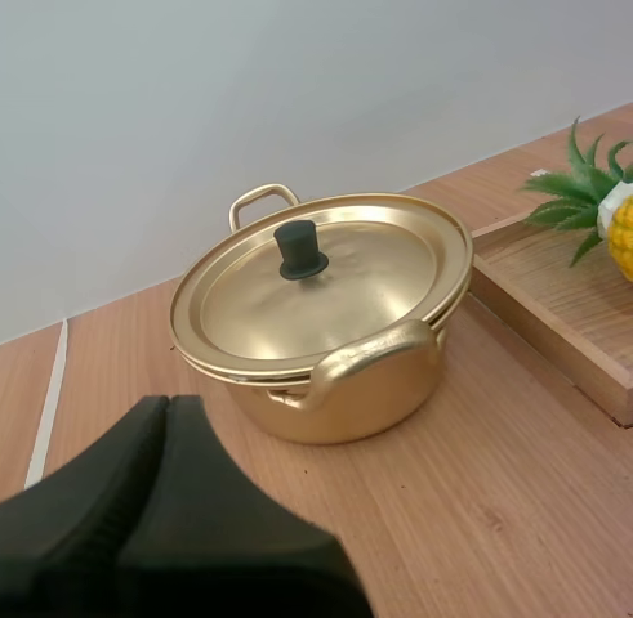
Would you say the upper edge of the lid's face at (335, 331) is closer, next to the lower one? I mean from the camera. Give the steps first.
Normal (right, down, forward): x=-0.26, y=-0.78, z=-0.57
Result: No
